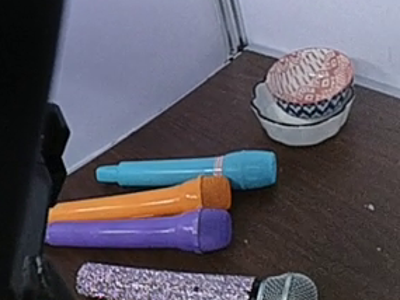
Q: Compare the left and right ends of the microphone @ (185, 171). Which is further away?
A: The left end.
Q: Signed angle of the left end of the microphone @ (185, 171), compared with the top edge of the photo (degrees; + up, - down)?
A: -3
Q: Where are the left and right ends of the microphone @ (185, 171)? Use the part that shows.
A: (95, 174) and (275, 164)
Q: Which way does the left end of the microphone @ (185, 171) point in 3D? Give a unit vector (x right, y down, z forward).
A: [-0.94, 0.05, 0.32]
